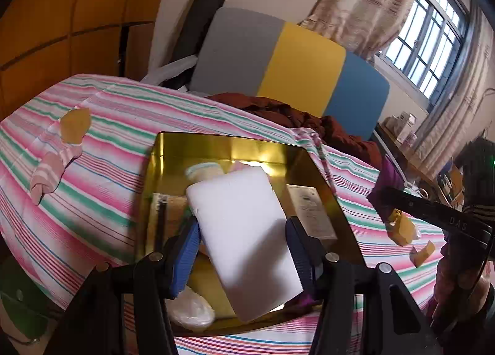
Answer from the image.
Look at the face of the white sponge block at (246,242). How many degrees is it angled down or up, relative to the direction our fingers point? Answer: 38° up
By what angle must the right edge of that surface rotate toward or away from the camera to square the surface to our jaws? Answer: Turn it 8° toward the camera
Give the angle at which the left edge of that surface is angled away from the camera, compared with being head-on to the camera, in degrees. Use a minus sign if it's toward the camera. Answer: -10
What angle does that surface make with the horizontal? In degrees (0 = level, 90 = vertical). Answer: 24°
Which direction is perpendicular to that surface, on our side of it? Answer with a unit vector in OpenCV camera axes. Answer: (0.18, -0.34, -0.92)
